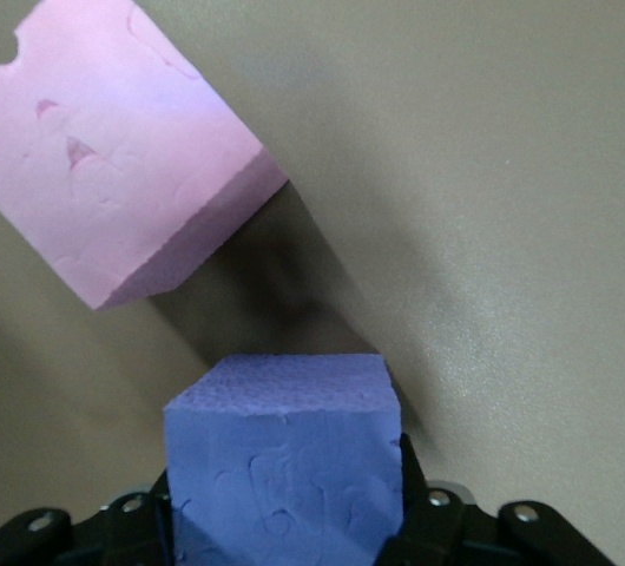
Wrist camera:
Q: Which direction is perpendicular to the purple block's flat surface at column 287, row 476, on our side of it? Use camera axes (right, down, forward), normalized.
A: (-0.09, 0.04, -1.00)
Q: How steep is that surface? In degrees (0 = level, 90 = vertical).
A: 1 degree
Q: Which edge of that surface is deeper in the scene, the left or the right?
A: The left edge
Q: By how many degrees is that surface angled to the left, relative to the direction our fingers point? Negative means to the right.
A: 4
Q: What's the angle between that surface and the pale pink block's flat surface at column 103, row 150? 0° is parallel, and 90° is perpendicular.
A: 2 degrees
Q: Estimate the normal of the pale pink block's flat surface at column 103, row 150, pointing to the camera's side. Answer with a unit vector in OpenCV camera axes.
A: (-0.09, 0.07, -0.99)
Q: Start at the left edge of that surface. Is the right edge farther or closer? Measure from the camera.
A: Closer
